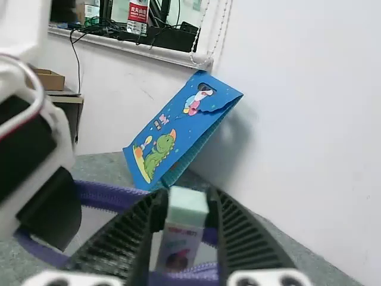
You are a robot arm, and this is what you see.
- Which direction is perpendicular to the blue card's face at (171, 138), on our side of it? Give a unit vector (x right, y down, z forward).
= x=-0.61, y=-0.43, z=-0.67
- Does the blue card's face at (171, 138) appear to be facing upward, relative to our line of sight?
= Yes.
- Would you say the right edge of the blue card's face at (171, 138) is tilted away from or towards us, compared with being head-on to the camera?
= Towards us.
